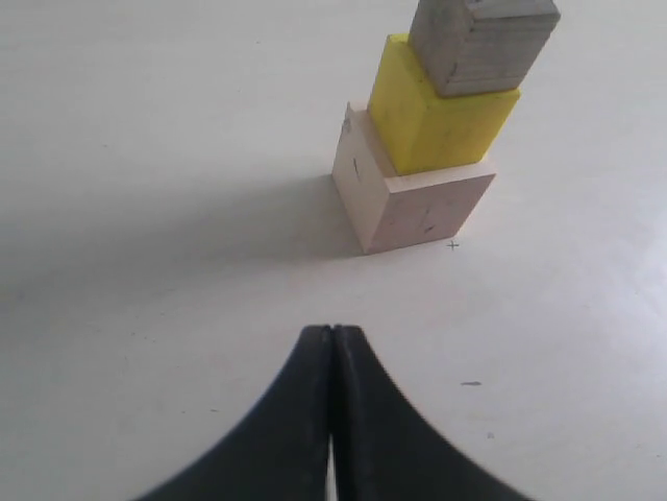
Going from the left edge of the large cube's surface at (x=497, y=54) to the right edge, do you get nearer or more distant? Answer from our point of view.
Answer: more distant
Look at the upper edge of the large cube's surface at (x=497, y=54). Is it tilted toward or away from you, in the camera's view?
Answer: toward me
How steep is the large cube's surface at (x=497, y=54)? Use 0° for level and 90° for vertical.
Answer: 89 deg
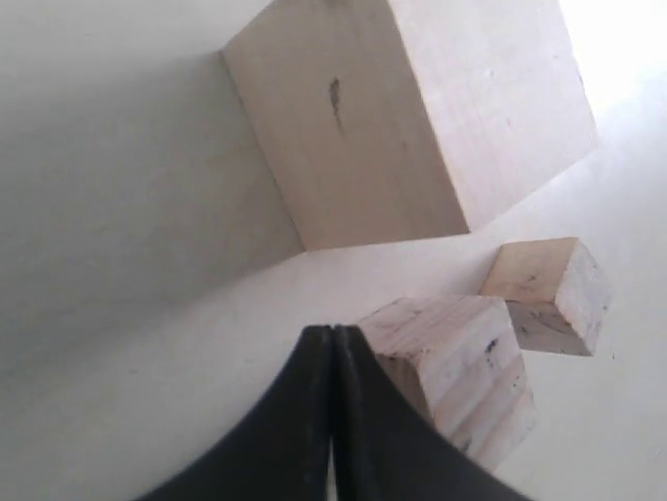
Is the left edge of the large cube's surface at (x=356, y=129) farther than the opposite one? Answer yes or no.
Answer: yes
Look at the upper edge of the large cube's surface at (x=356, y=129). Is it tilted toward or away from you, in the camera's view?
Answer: toward me
